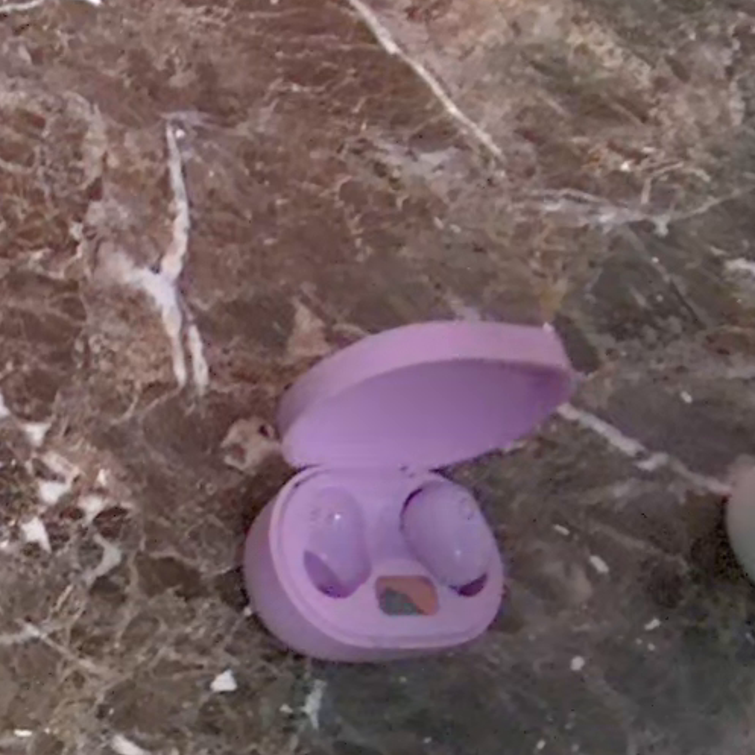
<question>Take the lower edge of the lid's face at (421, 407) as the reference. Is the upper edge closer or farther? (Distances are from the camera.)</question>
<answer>Closer.</answer>
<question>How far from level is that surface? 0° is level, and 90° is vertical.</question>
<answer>88 degrees.</answer>
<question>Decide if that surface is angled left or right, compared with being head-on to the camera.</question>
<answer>Right.</answer>
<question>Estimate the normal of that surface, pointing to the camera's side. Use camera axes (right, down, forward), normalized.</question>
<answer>(0.28, 0.83, -0.47)</answer>
